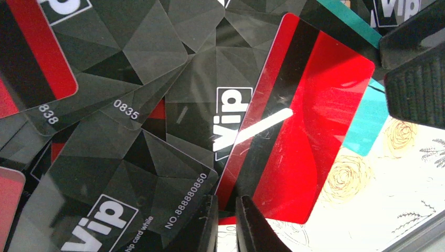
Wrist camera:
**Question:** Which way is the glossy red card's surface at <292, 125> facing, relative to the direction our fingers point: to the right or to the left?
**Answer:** to the right

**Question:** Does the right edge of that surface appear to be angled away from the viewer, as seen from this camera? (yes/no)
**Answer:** yes

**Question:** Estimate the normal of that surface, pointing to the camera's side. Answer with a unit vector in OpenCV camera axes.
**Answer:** (0.29, 0.20, -0.94)

